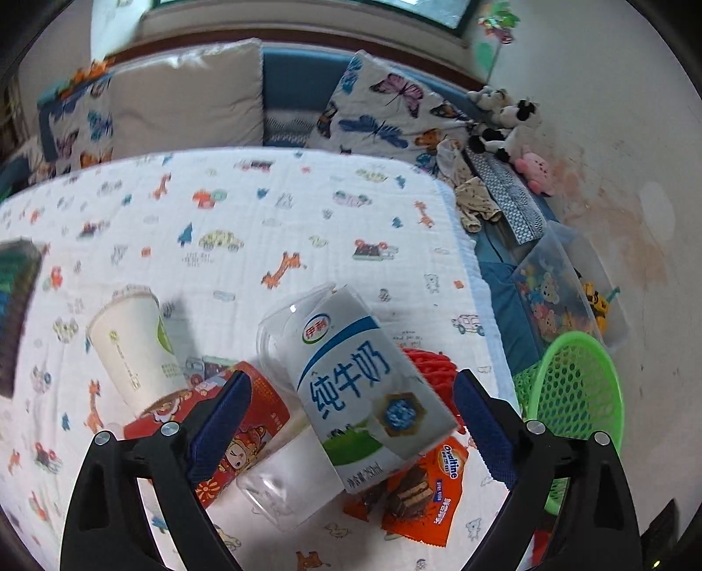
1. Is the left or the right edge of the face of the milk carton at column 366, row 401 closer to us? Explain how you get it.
Normal (right, down, forward): (-0.41, -0.45, -0.80)
Result: Right.
